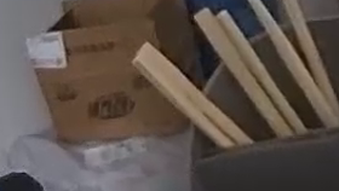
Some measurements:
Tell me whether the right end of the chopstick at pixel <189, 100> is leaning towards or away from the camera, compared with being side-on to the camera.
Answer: Away from the camera
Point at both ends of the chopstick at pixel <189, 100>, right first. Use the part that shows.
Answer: <242, 150> and <138, 50>
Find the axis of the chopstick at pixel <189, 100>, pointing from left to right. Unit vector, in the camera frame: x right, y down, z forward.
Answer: [0.71, 0.68, 0.20]
